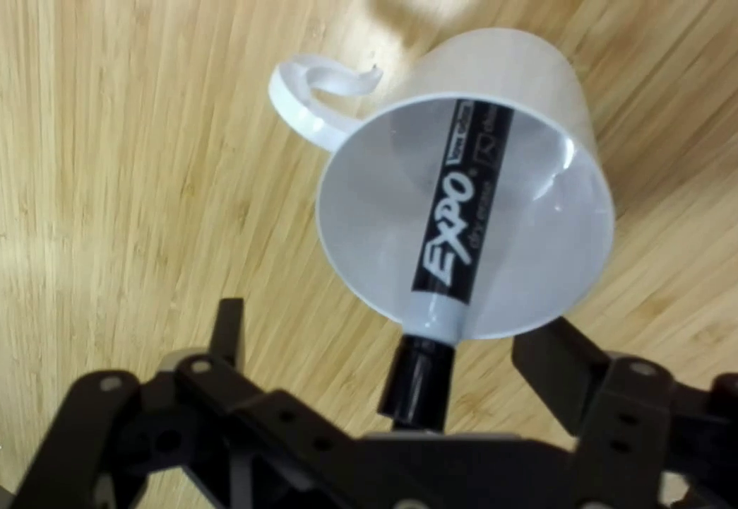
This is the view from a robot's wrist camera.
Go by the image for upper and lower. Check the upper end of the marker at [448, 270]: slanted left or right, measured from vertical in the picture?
Right

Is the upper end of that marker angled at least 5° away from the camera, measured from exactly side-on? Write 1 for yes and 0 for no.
1

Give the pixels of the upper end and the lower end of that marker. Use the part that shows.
[488, 102] and [408, 433]

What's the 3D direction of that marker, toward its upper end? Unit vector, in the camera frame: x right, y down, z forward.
x=0.25, y=-0.94, z=0.22

